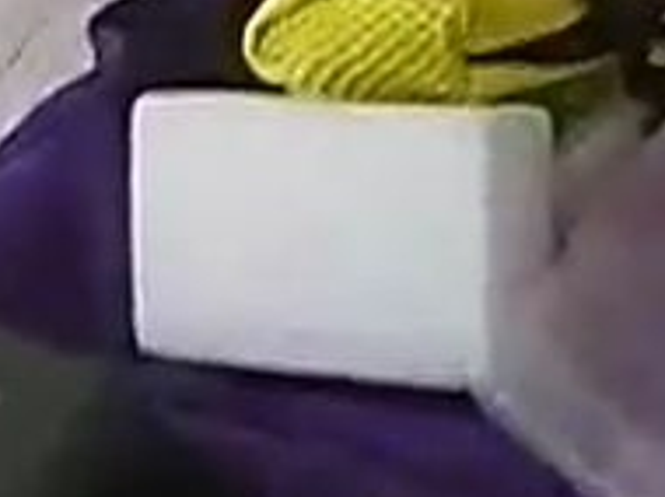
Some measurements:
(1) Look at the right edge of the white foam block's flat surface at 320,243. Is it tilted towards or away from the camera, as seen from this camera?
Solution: towards the camera
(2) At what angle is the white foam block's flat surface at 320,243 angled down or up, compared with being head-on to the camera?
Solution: down by 6 degrees
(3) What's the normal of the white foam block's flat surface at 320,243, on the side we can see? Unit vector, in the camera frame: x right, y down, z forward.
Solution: (-0.52, 0.10, -0.85)
